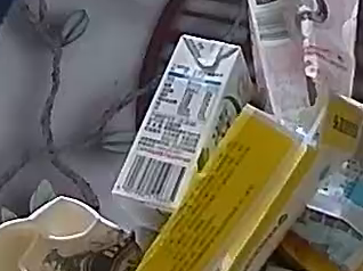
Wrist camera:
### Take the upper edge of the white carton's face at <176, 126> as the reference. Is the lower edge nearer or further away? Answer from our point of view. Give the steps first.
Normal (right, down, forward): x=-0.26, y=-0.46, z=-0.85
Result: Nearer.

